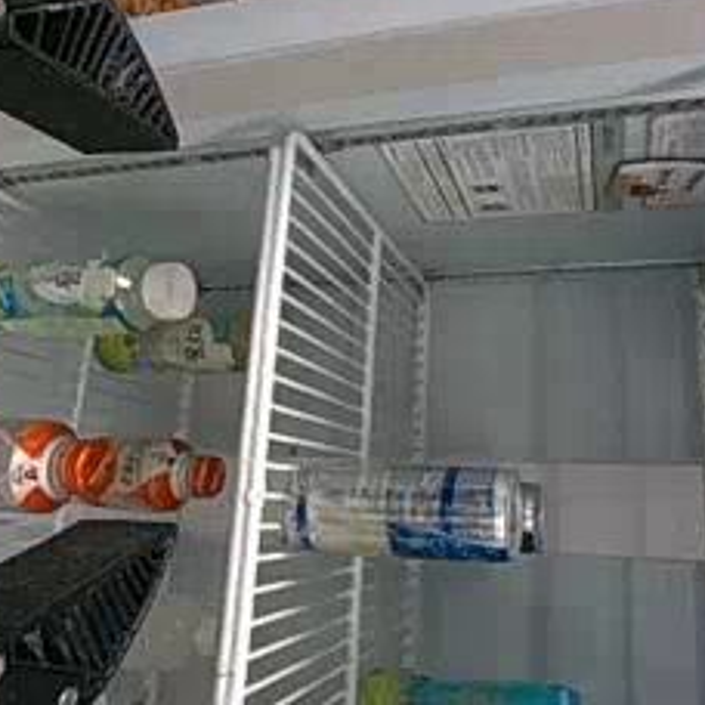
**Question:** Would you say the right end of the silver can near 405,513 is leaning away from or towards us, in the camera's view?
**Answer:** Towards.

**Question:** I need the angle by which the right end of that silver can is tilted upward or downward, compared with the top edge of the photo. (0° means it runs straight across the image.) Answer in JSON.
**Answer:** {"direction": "down", "degrees": 2}

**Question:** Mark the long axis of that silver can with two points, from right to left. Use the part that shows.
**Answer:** 524,516 and 286,510

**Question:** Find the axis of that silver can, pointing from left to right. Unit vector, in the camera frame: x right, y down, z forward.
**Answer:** (0.93, -0.03, -0.35)

